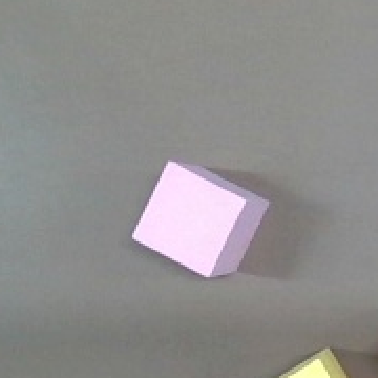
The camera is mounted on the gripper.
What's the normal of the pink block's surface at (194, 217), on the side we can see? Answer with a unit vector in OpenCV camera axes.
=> (-0.33, -0.03, -0.94)
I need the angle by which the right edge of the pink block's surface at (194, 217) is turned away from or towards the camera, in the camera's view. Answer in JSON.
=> {"direction": "towards", "degrees": 19}
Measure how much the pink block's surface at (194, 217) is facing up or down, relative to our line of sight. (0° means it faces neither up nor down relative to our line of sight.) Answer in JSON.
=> {"direction": "none", "degrees": 0}
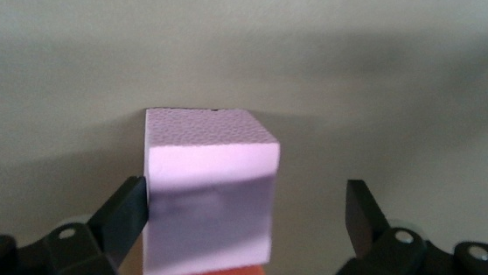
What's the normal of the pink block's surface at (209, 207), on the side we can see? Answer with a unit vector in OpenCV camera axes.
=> (0.26, 0.35, -0.90)
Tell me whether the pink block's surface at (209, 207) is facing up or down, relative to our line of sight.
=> down
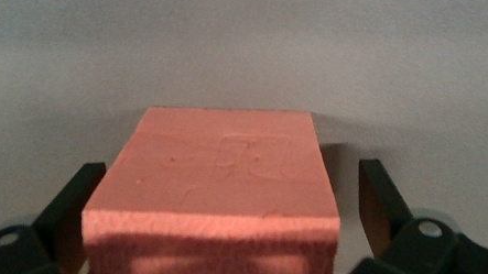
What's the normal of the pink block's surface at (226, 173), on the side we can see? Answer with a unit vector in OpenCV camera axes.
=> (0.02, -0.87, -0.48)
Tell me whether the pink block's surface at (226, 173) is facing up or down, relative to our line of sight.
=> up
